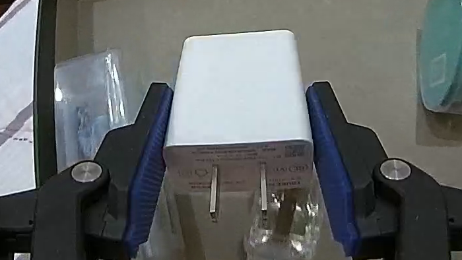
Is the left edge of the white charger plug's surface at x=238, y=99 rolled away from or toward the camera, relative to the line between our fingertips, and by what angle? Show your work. Normal (right, down, forward): x=-0.09, y=-0.61, z=-0.78
Line between the fingertips: x=1.00, y=0.00, z=0.01
Result: 6° away.
